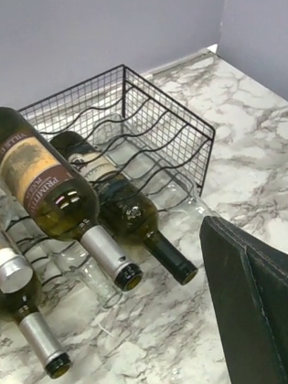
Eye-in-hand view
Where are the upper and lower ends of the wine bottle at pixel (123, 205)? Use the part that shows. (62, 130) and (187, 282)
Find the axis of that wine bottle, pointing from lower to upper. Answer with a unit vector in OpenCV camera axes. x=-0.61, y=-0.71, z=0.34
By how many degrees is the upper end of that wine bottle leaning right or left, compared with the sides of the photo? 39° left.
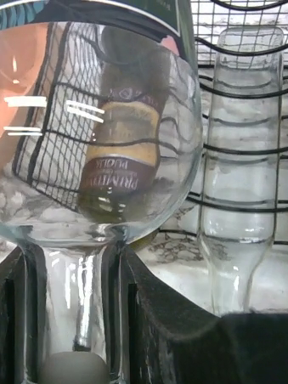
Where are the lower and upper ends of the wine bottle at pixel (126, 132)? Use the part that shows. (108, 223) and (147, 32)
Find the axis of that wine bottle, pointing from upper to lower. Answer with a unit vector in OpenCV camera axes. x=-0.20, y=0.98, z=-0.06
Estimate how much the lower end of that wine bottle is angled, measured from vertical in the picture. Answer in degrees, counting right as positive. -12
